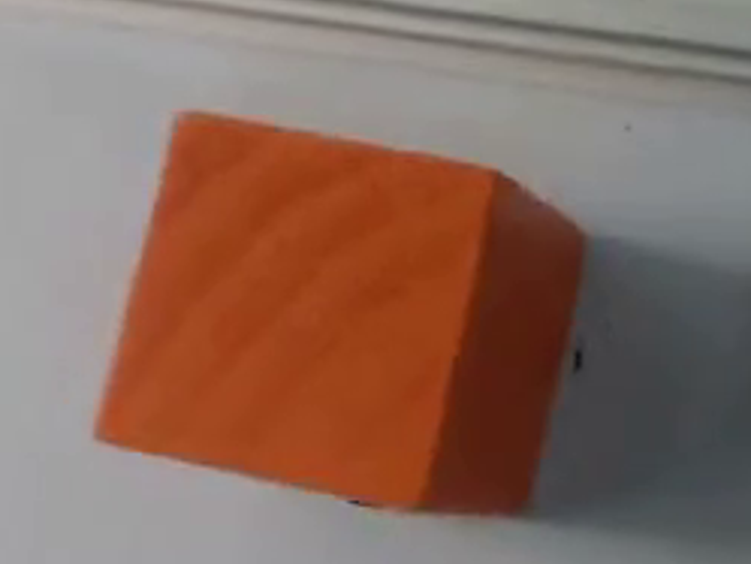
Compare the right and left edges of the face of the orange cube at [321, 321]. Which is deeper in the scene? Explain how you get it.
Normal (right, down, forward): [-0.35, -0.18, -0.92]
Result: the left edge

